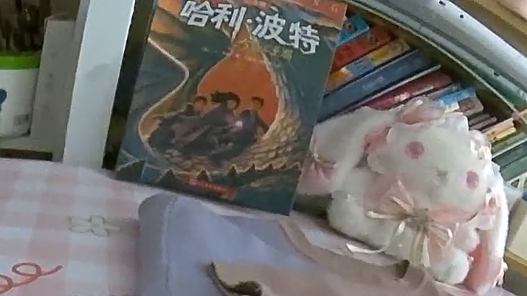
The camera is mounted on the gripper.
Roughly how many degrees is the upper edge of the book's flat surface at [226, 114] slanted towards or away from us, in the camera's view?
away by 7 degrees
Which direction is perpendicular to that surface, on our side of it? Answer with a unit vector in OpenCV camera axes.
x=0.04, y=-0.06, z=-1.00
